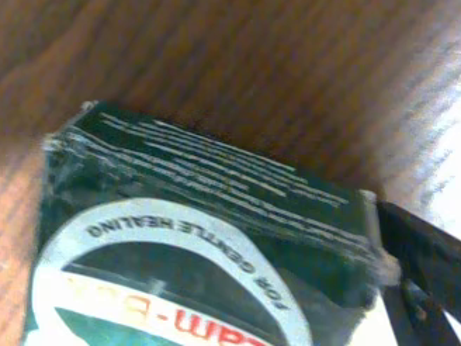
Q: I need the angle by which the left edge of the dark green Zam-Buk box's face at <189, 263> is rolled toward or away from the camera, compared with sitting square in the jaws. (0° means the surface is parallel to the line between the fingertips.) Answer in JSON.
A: {"direction": "away", "degrees": 16}
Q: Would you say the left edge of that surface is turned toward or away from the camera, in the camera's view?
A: Away
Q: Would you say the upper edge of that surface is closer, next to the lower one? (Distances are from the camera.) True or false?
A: True
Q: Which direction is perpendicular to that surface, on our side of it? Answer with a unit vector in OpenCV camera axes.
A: [-0.14, 0.42, -0.90]
